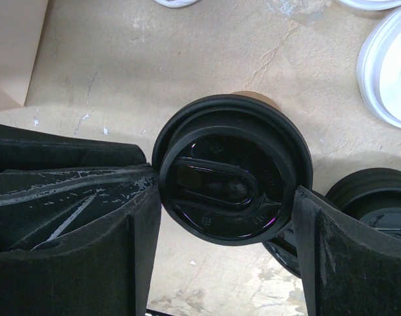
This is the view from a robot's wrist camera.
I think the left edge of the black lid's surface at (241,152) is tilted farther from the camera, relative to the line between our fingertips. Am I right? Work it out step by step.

Normal (right, down, forward): x=-0.24, y=0.33, z=-0.92
Line between the fingertips: x=0.99, y=0.00, z=-0.10
Result: yes

